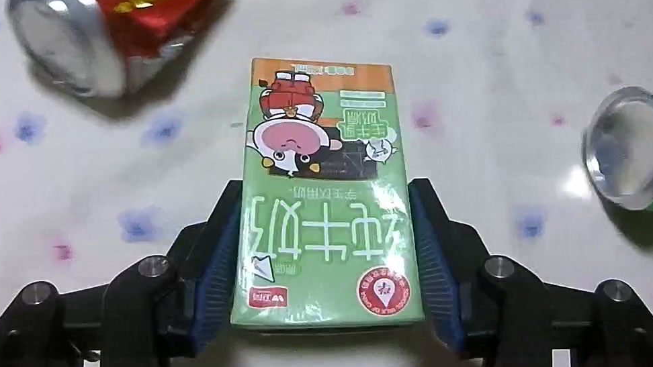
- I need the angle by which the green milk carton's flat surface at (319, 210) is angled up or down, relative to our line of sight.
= 22° up
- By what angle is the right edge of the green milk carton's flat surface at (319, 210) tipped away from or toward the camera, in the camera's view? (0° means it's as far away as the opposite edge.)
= 5° away
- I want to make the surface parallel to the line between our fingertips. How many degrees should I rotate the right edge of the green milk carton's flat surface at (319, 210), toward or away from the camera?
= turn it 5° toward the camera
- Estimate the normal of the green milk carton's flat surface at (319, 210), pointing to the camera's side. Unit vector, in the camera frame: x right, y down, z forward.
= x=0.10, y=-0.43, z=-0.90
